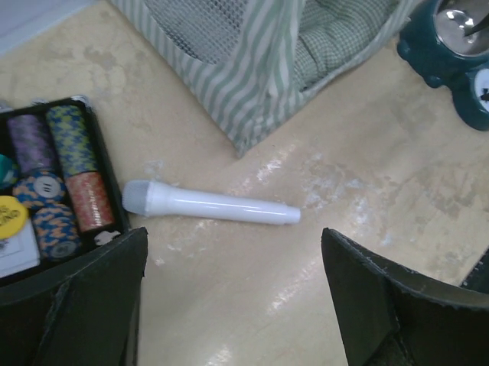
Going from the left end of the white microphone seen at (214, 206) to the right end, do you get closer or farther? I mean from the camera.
Farther.

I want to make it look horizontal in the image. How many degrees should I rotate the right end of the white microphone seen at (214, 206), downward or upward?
Turn it up by 8°.

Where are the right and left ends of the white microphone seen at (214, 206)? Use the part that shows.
(300, 218) and (122, 194)

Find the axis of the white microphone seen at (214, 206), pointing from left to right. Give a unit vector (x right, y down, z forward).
x=0.96, y=0.15, z=0.24

